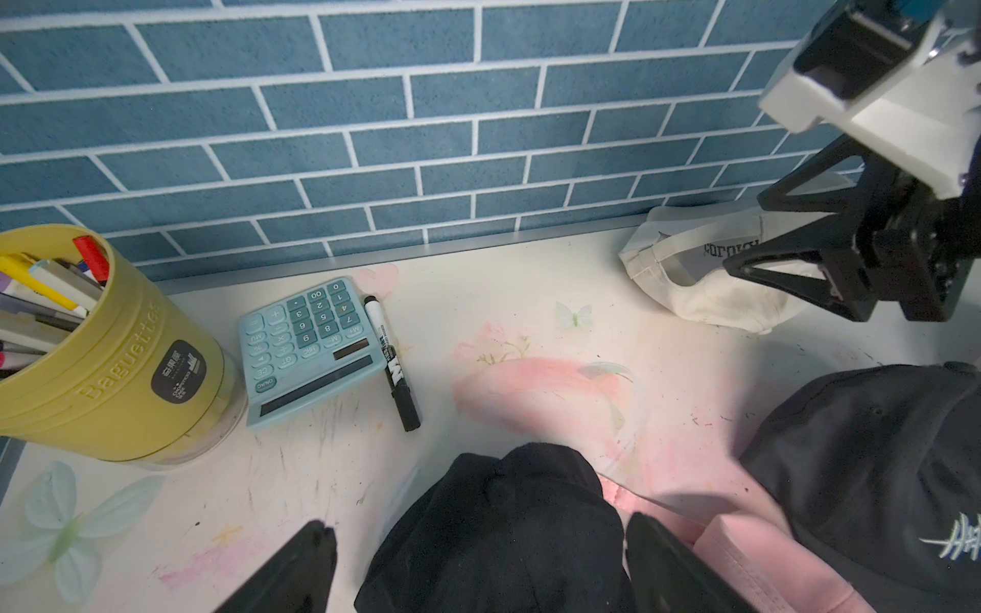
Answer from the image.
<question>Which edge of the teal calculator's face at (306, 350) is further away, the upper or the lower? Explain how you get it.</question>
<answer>Normal (right, down, forward): [0.02, -0.69, -0.73]
Result: upper</answer>
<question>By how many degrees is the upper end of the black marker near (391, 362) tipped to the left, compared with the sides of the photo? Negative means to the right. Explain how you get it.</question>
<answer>Ends: upper (370, 294); lower (413, 430)
Result: 18</answer>
